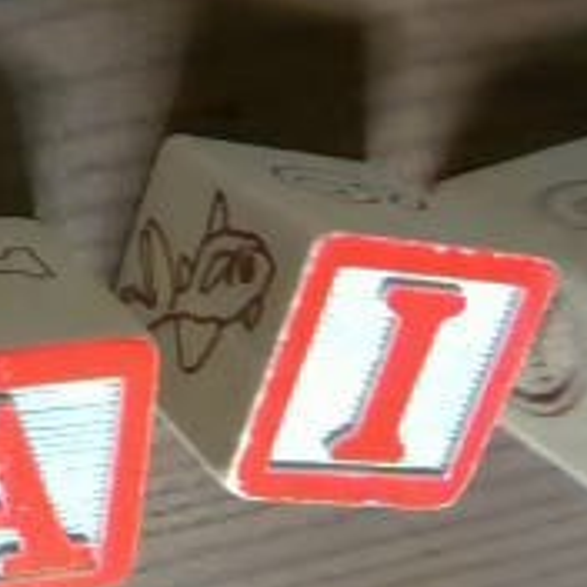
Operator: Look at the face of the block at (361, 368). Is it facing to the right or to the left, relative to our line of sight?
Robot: right
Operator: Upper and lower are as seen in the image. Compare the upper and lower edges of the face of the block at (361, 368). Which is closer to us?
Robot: upper
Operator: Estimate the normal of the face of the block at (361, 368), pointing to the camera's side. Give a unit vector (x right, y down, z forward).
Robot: x=0.54, y=0.40, z=-0.74
